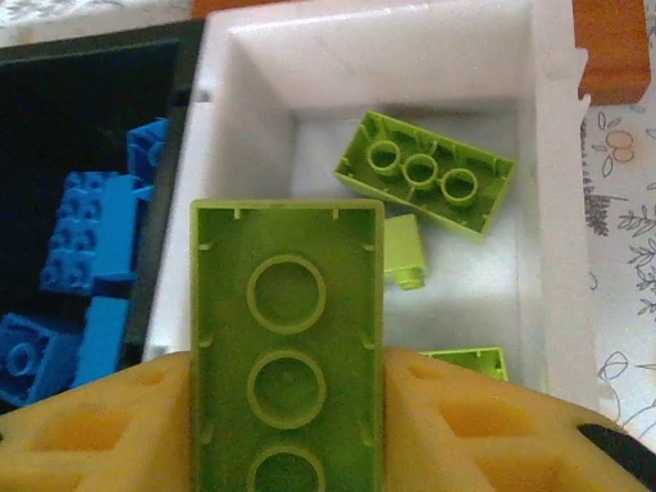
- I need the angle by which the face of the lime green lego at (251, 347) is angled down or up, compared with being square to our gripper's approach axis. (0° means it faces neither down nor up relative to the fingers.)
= 29° up
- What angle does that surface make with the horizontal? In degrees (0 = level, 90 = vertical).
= 24°
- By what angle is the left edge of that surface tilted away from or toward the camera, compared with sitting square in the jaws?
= 3° away from the camera
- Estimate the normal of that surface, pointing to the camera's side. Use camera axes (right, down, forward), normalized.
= (0.04, 0.06, -1.00)
